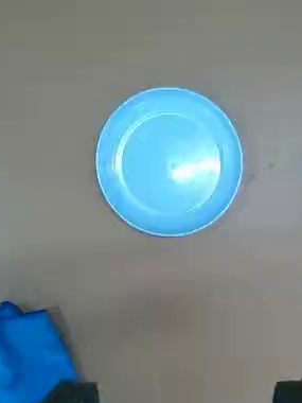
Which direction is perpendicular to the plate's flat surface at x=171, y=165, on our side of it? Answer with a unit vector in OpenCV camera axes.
(-0.13, -0.02, -0.99)
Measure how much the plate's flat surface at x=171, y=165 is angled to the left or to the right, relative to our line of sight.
left by 5°
